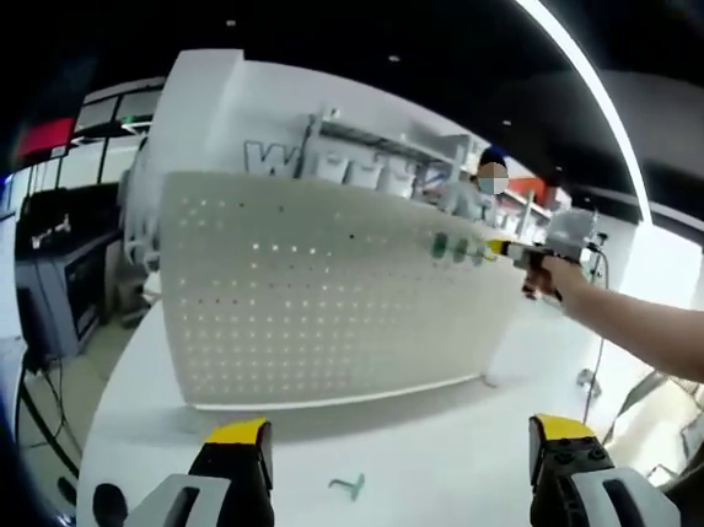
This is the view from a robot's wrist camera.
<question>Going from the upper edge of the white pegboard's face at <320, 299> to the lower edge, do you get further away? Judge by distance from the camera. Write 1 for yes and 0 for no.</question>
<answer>1</answer>
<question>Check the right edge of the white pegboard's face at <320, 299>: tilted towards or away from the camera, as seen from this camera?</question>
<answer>Away.</answer>
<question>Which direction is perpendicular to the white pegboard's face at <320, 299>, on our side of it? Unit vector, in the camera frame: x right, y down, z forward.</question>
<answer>(0.32, 0.27, -0.91)</answer>
